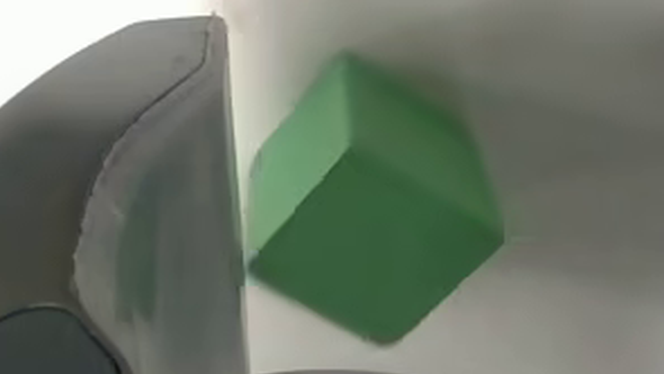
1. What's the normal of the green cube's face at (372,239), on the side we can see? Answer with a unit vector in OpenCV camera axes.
x=0.04, y=0.57, z=-0.82
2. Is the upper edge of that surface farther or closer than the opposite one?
Closer
